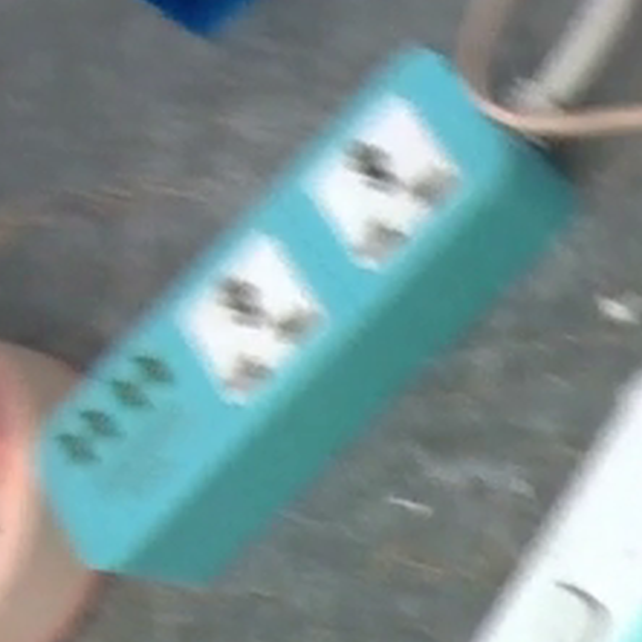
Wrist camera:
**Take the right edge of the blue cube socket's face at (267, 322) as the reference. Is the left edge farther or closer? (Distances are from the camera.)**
farther

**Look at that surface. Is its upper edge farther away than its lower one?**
yes

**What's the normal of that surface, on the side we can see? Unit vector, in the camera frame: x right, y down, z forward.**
[-0.64, -0.28, -0.72]

